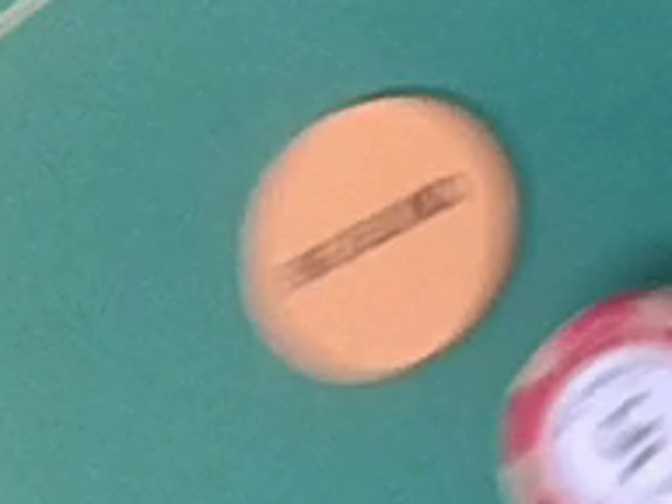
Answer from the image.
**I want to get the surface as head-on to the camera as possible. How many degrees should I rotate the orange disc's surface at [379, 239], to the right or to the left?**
turn it right by 27°

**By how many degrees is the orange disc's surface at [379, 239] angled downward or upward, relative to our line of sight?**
up by 12°

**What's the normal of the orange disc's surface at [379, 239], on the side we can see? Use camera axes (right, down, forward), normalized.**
(-0.48, -0.17, -0.86)

